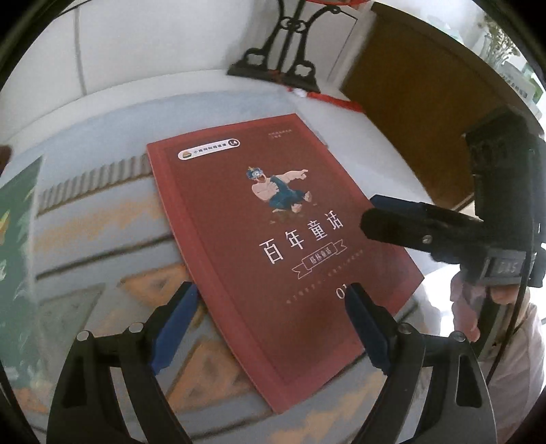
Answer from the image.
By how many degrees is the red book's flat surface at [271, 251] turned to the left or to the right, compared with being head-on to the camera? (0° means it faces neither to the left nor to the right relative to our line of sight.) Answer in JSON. {"direction": "right", "degrees": 13}
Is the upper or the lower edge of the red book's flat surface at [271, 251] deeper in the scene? Upper.
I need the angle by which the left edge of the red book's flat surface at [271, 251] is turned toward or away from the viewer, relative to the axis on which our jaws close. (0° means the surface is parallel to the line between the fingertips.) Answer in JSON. {"direction": "toward", "degrees": 11}
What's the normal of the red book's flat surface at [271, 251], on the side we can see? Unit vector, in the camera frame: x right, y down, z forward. (0.22, -0.46, -0.86)
